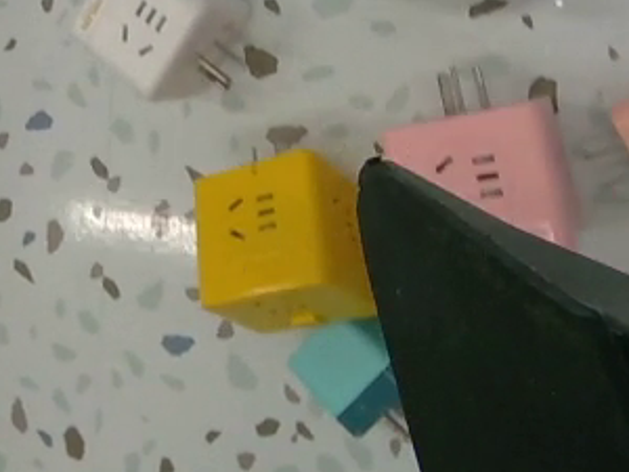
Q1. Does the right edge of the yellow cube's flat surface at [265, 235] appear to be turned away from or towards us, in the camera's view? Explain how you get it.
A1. Normal (right, down, forward): x=-0.41, y=-0.26, z=-0.88
Result: towards

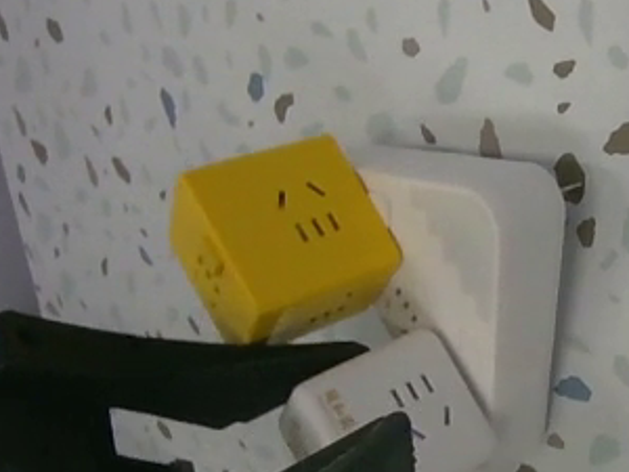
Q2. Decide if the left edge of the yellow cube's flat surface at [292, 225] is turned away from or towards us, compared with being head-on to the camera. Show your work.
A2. Normal (right, down, forward): x=0.19, y=-0.36, z=-0.91
Result: towards

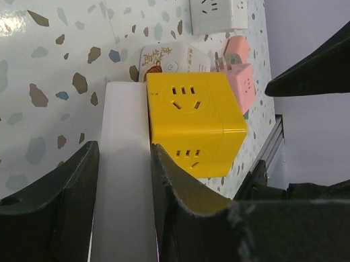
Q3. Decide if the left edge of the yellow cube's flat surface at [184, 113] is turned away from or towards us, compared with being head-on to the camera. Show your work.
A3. Normal (right, down, forward): x=0.11, y=-0.62, z=-0.78
Result: towards

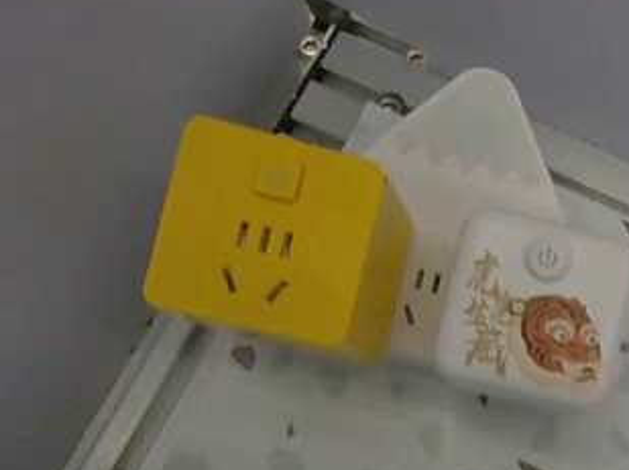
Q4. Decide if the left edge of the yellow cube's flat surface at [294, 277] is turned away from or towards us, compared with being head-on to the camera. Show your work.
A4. Normal (right, down, forward): x=-0.23, y=-0.24, z=-0.94
Result: away

